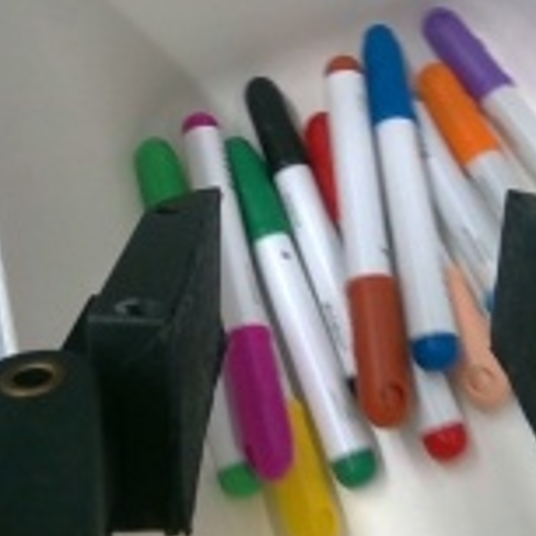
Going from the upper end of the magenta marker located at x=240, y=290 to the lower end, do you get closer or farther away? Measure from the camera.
Closer
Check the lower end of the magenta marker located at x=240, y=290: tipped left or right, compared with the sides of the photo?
Right
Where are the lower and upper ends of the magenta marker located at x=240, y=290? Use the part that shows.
x=275, y=478 and x=206, y=111
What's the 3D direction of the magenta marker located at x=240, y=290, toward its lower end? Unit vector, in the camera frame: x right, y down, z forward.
x=0.19, y=0.89, z=-0.42
